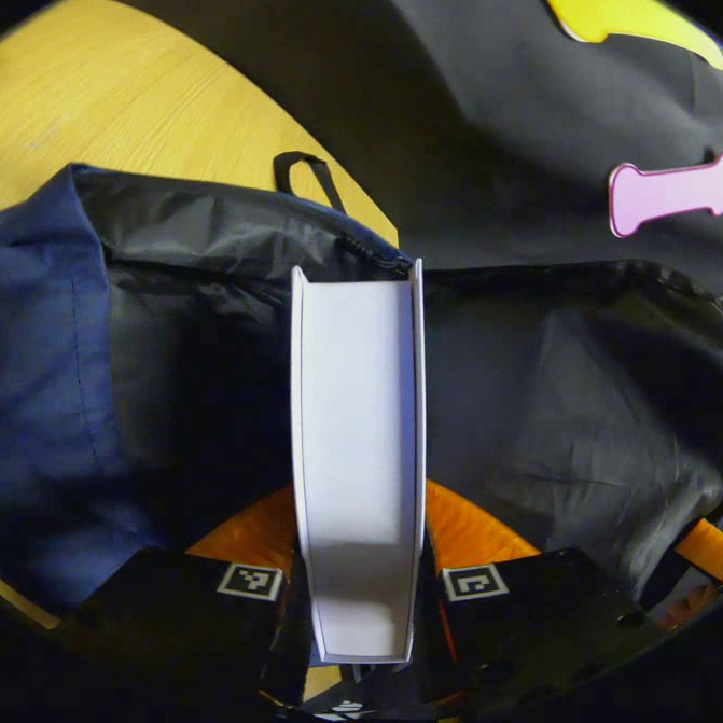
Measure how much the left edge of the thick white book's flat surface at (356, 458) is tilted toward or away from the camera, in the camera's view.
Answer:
Away from the camera by 3 deg
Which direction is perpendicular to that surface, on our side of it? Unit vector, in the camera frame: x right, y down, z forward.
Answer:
(-0.04, -0.08, -1.00)
